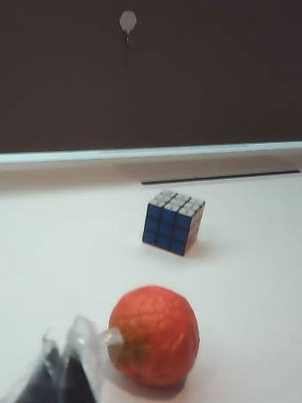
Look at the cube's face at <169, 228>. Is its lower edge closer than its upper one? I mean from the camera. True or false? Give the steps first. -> Normal (right, down, forward): x=-0.39, y=0.35, z=-0.85
Result: false
